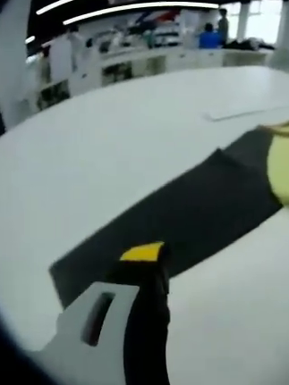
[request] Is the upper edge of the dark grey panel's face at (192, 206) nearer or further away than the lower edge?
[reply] Further away
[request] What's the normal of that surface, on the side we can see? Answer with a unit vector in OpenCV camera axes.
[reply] x=-0.26, y=-0.68, z=-0.69
